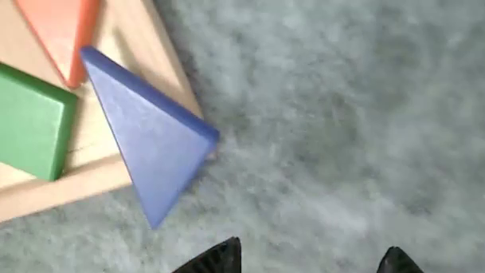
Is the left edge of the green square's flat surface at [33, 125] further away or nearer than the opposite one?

Further away.

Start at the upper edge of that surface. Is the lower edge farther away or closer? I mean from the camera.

Farther away.

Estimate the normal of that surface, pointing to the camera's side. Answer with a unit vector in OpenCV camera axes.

x=-0.11, y=0.37, z=-0.92

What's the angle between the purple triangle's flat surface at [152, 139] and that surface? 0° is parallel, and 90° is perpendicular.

8 deg.

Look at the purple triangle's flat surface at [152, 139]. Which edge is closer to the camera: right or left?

The right edge.

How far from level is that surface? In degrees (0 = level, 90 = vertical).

8 deg.

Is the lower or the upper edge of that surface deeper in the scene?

The lower edge.

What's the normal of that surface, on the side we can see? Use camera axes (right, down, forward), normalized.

x=-0.25, y=0.35, z=-0.90

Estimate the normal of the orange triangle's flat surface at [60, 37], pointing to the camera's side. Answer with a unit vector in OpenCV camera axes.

x=-0.09, y=0.38, z=-0.92

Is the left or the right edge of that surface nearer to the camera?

The right edge.

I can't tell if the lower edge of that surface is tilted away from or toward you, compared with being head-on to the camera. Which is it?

Away from me.

